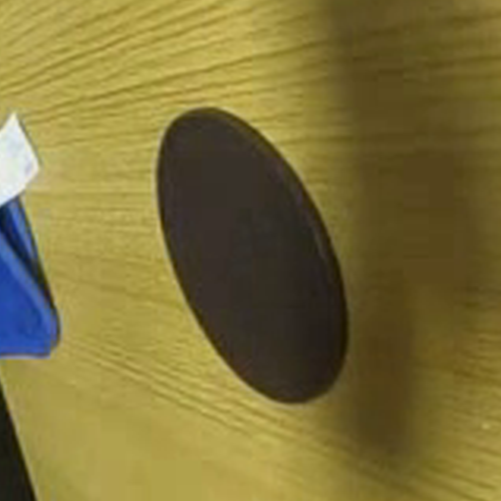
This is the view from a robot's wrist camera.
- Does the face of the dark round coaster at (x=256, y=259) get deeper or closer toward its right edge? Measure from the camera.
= Closer.
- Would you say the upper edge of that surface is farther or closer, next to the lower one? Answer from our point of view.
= Closer.
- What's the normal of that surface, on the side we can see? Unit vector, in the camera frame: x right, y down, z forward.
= (-0.79, 0.35, -0.50)
